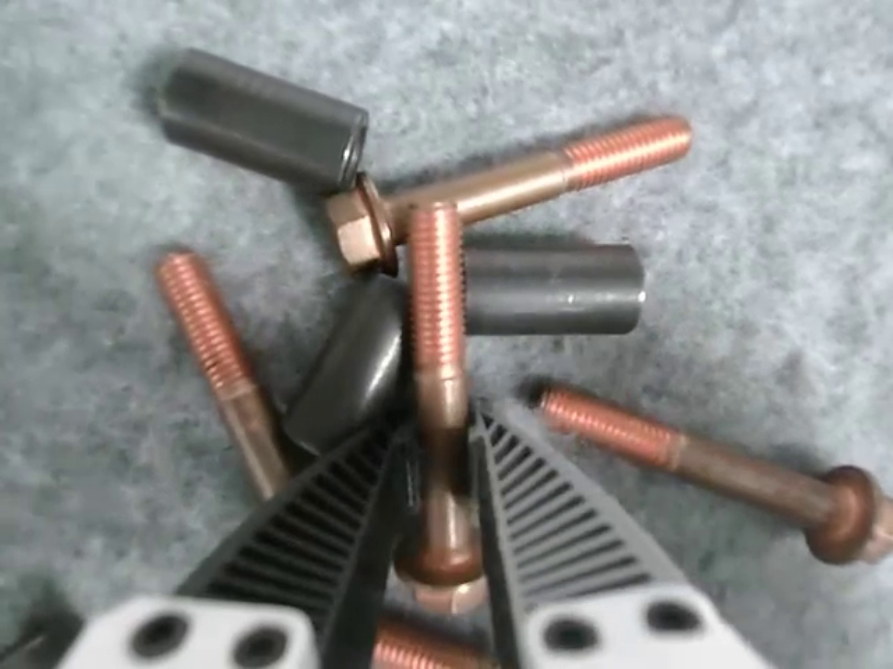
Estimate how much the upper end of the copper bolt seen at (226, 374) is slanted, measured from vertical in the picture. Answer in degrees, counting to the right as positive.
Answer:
-23
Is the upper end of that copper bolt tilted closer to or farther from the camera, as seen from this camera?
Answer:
Farther
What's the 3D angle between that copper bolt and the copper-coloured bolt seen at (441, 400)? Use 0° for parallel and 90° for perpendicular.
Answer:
29°
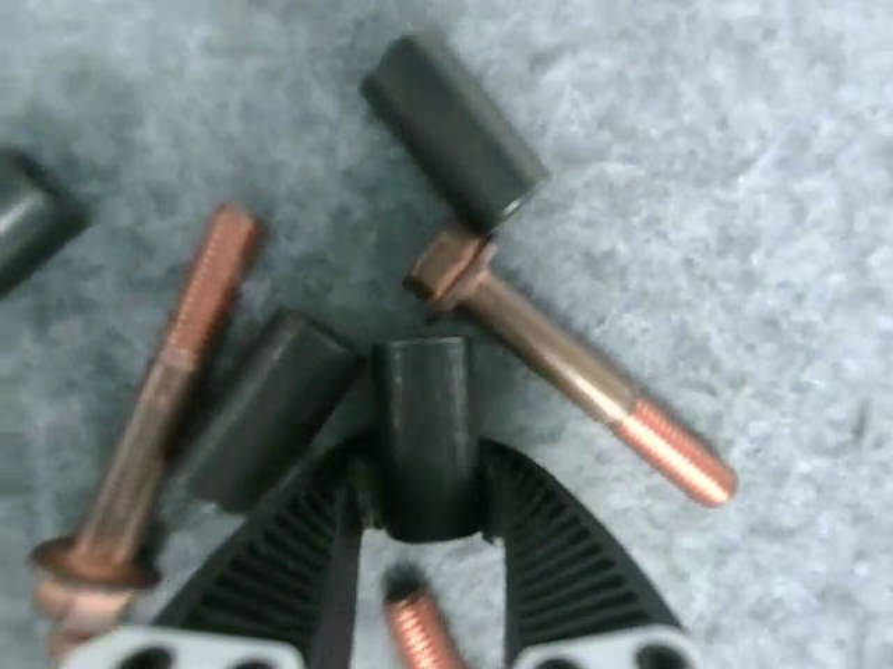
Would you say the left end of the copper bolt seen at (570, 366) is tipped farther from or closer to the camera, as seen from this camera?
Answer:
Closer
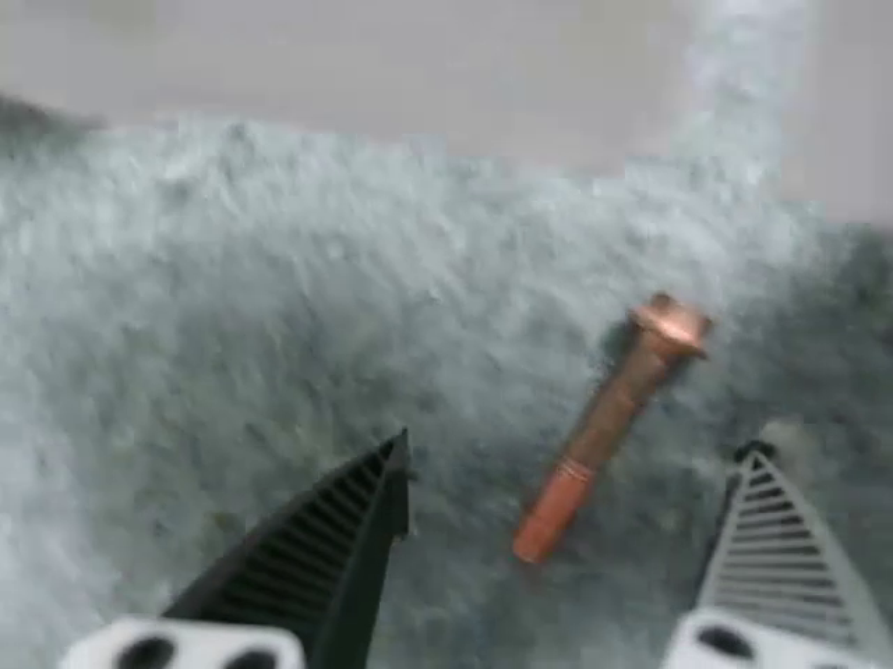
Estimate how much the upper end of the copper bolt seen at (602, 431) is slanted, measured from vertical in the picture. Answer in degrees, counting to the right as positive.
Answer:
33
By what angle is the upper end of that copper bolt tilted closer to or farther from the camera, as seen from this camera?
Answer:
14° closer
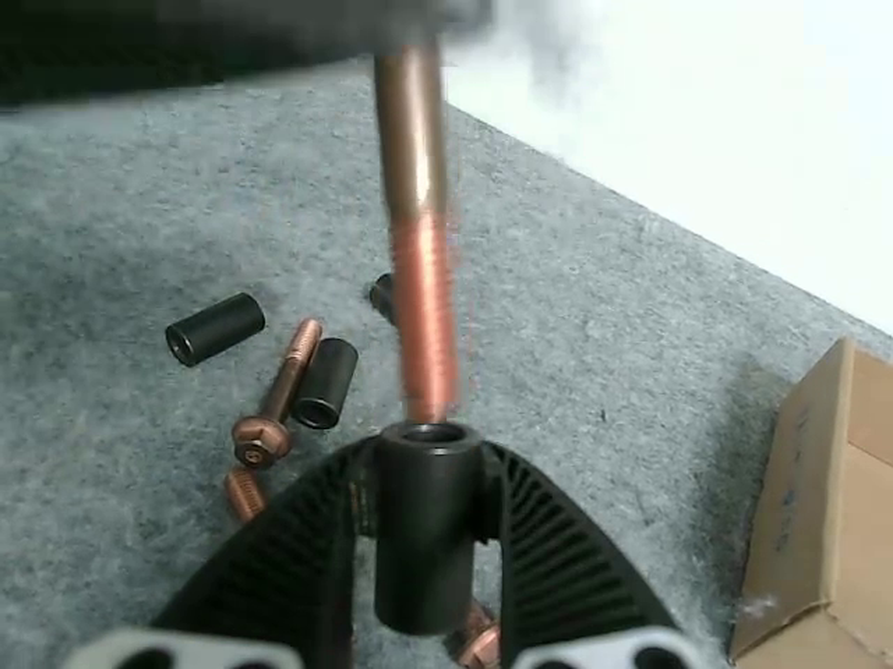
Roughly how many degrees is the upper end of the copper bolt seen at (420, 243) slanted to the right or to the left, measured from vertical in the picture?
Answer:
4° left
